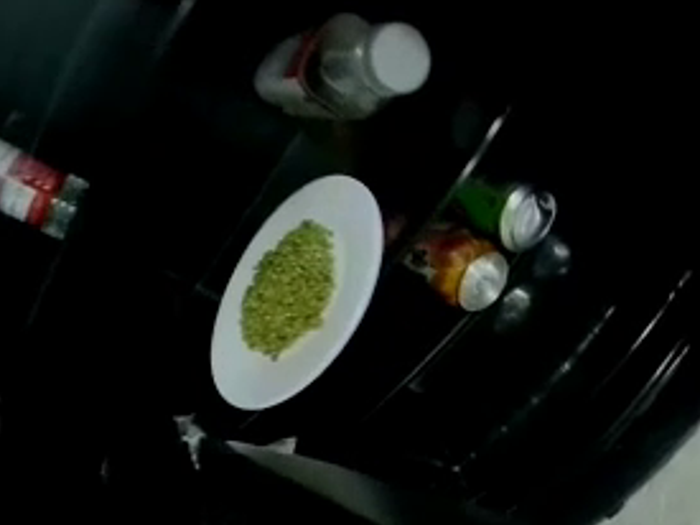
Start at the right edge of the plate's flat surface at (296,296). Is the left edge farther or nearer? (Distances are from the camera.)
farther
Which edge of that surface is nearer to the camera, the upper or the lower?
the lower edge
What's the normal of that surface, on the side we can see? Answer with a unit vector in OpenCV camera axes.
x=-0.65, y=-0.43, z=-0.62
